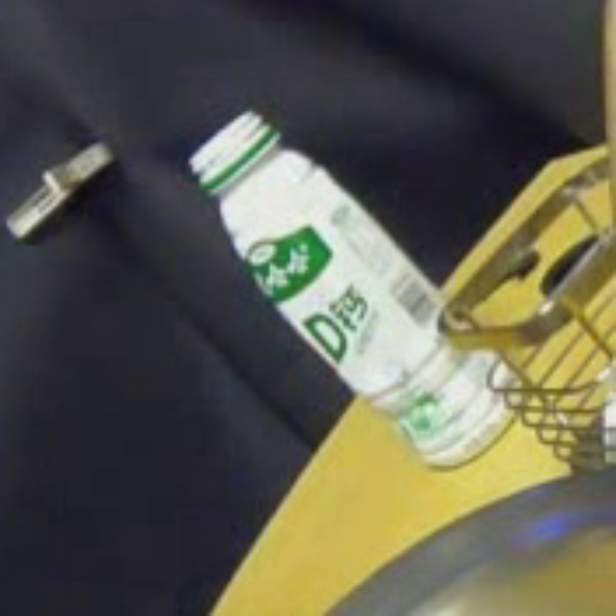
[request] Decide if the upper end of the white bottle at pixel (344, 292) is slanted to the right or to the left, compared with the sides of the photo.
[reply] left
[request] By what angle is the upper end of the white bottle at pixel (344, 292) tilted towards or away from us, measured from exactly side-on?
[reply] 5° towards
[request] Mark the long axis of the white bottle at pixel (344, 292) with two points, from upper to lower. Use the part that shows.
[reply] (223, 127) and (480, 452)
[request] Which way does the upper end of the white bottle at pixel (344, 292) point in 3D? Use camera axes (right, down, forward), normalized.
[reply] (-0.62, -0.78, -0.08)
